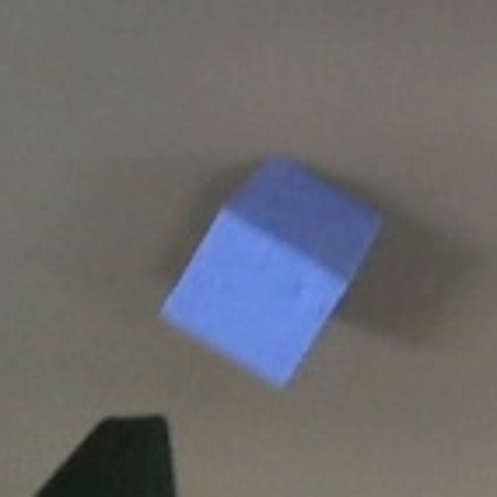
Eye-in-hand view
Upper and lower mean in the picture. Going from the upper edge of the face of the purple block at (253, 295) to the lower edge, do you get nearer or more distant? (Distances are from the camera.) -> More distant.
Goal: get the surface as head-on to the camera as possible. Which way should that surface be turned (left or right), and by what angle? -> Turn it 22° right.
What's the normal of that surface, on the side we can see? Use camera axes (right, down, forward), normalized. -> (-0.34, 0.42, -0.84)
